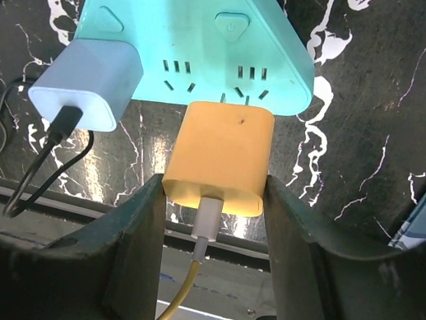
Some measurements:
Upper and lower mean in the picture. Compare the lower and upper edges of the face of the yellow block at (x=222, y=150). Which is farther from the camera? the upper edge
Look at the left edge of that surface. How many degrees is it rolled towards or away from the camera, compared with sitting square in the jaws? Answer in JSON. {"direction": "away", "degrees": 4}
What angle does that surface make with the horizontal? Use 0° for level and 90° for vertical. 66 degrees
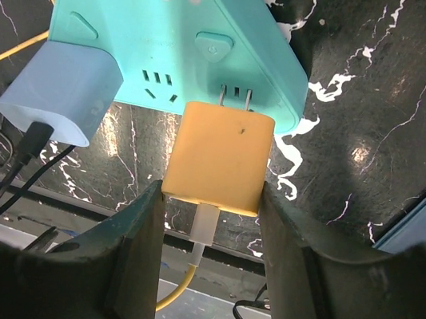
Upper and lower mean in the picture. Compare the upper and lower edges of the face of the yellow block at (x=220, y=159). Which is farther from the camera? the upper edge
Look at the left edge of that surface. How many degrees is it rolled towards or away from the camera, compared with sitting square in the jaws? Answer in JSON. {"direction": "away", "degrees": 3}
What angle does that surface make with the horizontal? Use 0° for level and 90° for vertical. 61 degrees
